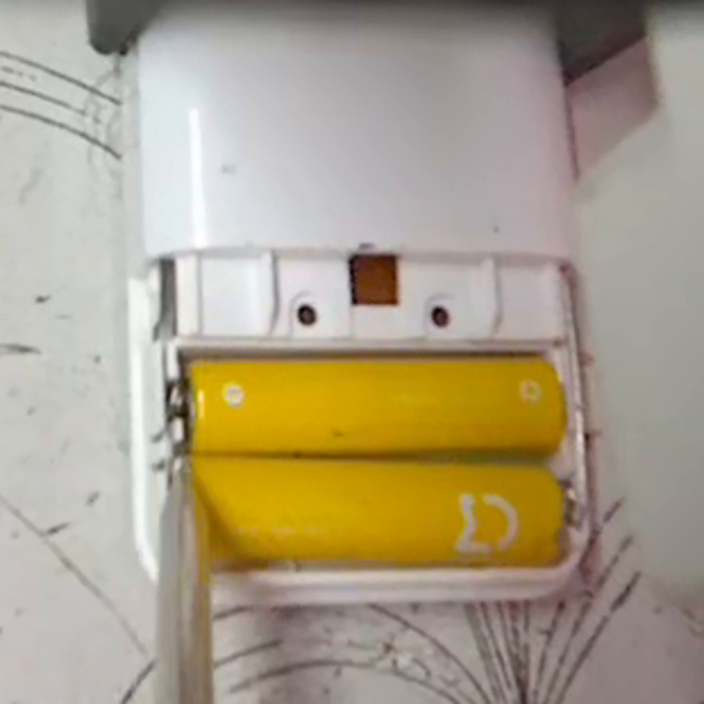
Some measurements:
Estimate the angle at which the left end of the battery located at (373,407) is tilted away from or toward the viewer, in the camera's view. Toward by 15°.
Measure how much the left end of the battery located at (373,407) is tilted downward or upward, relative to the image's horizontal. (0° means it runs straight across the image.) 0°.
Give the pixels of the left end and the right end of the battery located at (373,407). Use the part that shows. (187,407) and (565,407)
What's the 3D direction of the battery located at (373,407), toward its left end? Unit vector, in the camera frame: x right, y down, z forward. (-0.97, 0.00, -0.24)
